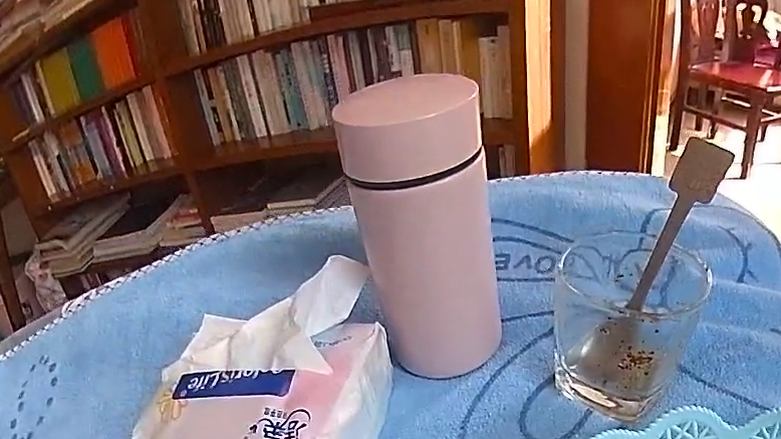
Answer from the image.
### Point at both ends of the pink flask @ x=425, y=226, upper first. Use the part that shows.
x=405, y=77 and x=450, y=376

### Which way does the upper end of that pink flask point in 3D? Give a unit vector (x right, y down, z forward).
[-0.18, -0.82, -0.54]

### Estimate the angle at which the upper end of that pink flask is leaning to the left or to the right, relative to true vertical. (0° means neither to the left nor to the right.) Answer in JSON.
{"direction": "right", "degrees": 1}

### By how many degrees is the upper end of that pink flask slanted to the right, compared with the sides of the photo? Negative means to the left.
-9

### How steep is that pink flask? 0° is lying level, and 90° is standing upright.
87°.

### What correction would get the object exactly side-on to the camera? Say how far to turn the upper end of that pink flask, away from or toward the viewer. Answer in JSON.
{"turn": "away", "degrees": 36}

